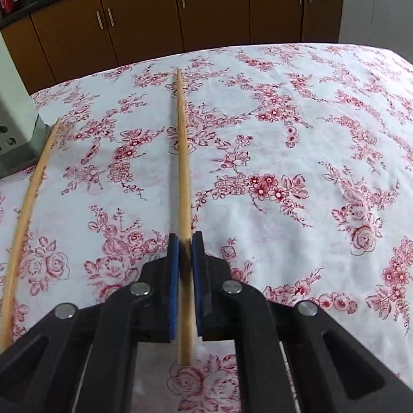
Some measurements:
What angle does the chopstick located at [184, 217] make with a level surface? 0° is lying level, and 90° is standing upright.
0 deg

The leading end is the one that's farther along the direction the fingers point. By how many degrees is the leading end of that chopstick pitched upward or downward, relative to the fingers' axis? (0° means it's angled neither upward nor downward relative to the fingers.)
up by 36 deg

